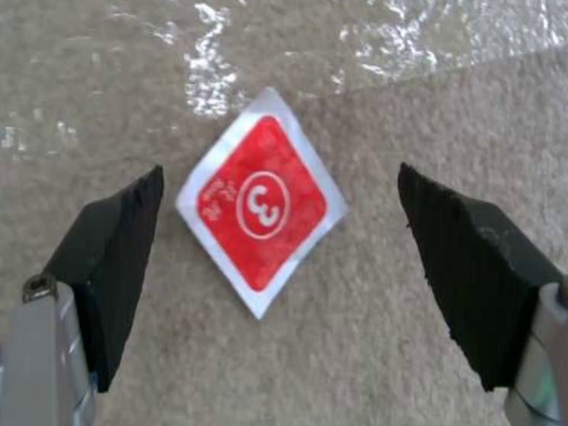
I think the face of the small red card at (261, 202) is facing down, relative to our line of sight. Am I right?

yep

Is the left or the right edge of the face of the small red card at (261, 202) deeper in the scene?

the right edge

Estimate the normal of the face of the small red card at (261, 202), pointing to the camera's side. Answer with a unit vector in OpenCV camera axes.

(0.32, 0.18, -0.93)

